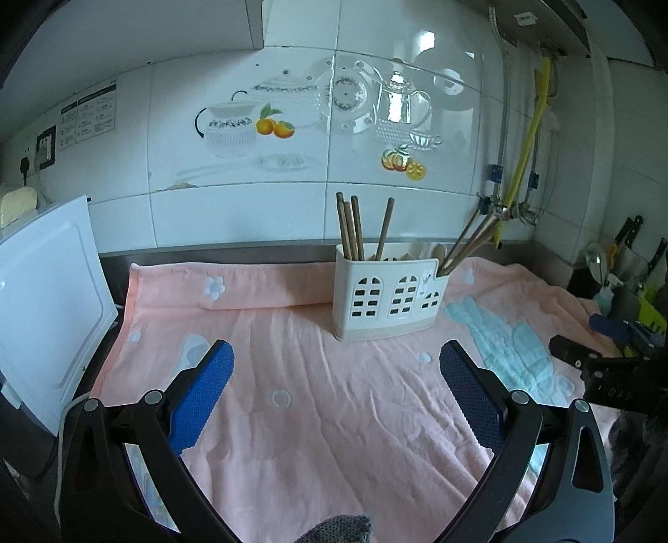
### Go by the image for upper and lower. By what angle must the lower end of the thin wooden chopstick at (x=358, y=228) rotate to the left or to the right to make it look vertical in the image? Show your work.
Ends: lower (x=362, y=261); upper (x=353, y=195)
Result: Turn it 7° to the left

